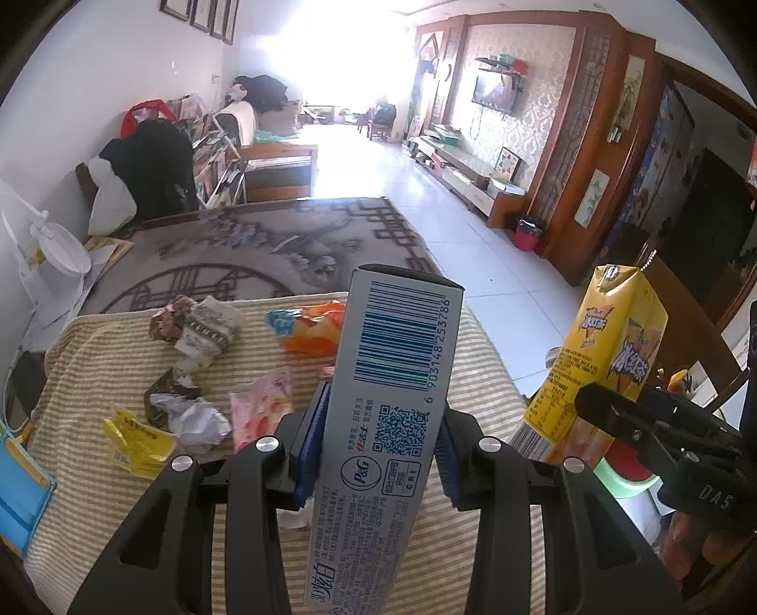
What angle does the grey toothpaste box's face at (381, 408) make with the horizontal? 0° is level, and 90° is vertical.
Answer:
40°.
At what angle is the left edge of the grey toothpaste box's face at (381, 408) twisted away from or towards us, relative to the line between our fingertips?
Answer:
0°.
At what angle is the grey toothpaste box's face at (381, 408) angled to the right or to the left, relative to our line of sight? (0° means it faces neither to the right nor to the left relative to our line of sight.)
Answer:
1° right.
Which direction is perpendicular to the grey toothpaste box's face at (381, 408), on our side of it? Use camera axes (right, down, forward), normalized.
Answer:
(0.01, -0.11, -0.99)
